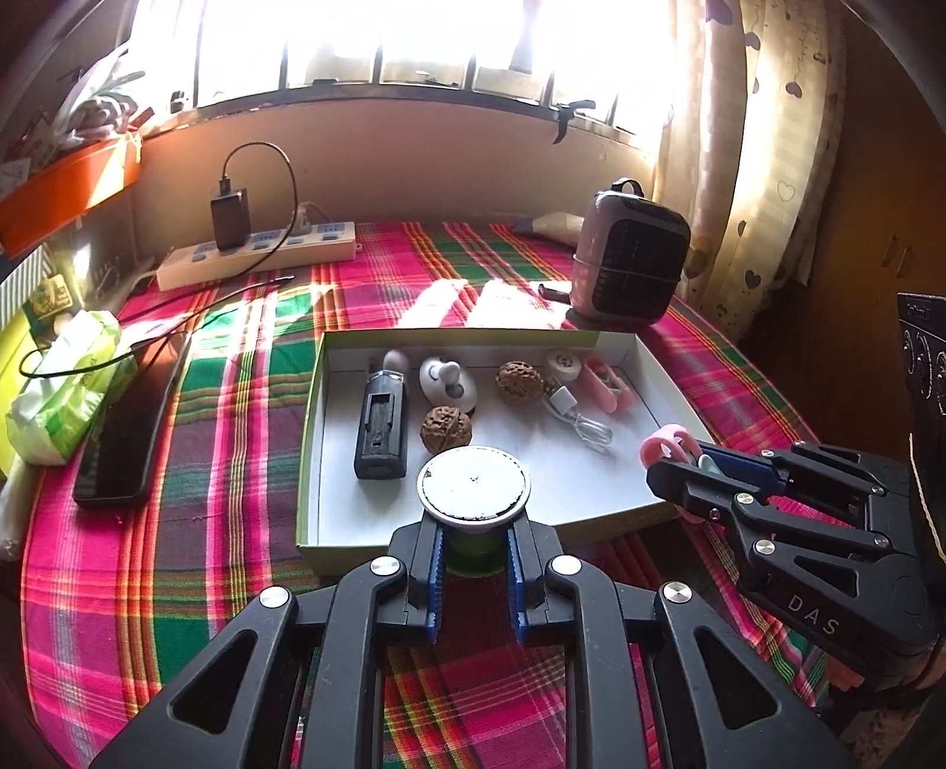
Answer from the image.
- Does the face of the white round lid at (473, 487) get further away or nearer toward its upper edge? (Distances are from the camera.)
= Further away
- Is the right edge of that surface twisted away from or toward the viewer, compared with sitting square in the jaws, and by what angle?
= 1 degree toward
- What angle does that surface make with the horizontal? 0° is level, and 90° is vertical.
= 11 degrees
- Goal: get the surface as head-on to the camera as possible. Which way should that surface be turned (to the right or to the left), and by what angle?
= 0 degrees
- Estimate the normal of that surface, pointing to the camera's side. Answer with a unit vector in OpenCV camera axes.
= x=0.00, y=-0.82, z=-0.57
